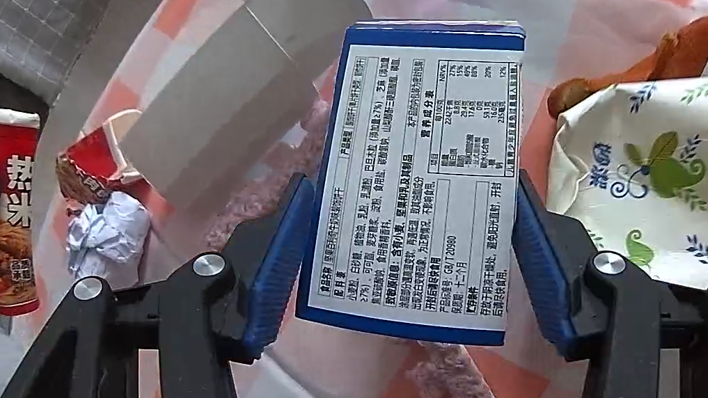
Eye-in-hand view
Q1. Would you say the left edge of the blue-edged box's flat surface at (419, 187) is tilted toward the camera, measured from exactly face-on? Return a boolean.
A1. false

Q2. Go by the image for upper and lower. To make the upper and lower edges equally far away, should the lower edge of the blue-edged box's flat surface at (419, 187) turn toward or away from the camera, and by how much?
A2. turn it away from the camera by 11°

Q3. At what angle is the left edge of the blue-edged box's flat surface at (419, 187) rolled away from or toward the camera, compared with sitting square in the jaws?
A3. away from the camera by 9°

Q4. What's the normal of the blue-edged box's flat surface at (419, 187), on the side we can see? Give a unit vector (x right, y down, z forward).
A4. (-0.28, -0.17, -0.94)

